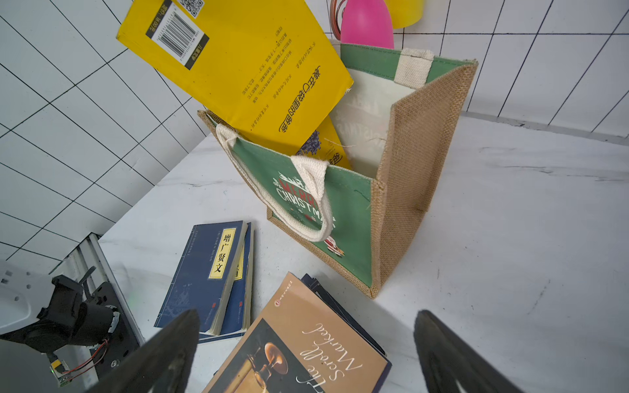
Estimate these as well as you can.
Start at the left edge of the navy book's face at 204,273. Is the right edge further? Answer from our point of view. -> No.
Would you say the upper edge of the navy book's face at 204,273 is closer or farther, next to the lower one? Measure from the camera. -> Farther.
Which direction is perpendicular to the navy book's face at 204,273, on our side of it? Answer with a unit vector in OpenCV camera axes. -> [-0.31, -0.56, -0.77]
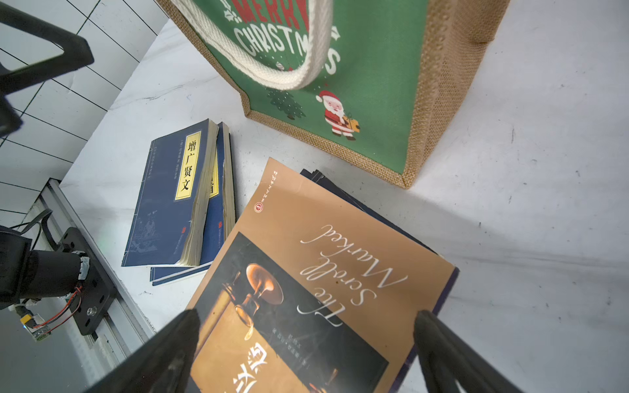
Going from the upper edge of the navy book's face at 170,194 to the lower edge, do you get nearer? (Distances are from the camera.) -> Yes.
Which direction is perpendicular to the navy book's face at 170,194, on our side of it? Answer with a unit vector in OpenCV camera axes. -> [-0.38, -0.31, -0.87]
